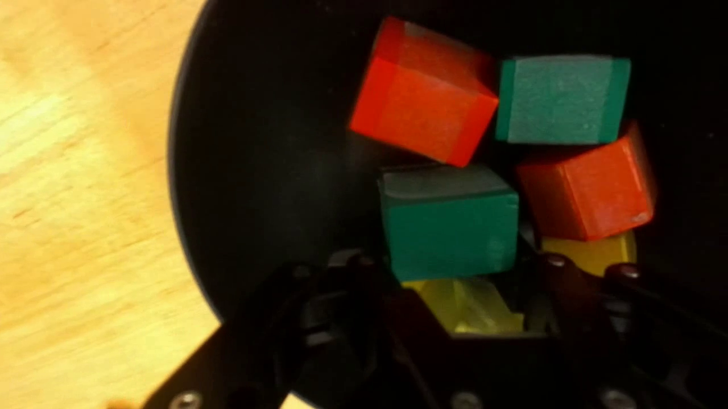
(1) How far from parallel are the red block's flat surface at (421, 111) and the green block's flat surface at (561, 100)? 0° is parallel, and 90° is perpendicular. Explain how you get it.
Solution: Normal (right, down, forward): x=-0.10, y=0.40, z=-0.91
Other normal: x=-0.01, y=0.41, z=-0.91
Result: 5 degrees
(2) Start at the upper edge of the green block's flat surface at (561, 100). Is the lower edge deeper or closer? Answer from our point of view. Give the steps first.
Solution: Normal (right, down, forward): x=-0.01, y=0.41, z=-0.91
Result: Deeper
